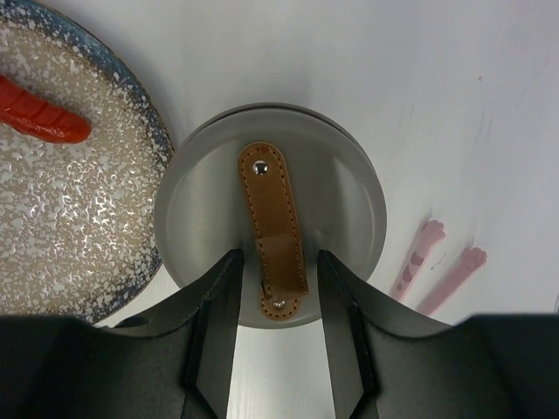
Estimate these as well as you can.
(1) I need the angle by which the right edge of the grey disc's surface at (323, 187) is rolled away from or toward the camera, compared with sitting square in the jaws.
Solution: 7 degrees away from the camera
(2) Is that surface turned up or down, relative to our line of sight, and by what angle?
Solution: 13 degrees down
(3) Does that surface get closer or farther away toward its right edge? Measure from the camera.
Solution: Farther away
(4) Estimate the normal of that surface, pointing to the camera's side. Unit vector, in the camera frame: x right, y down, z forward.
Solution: [0.11, 0.28, -0.95]
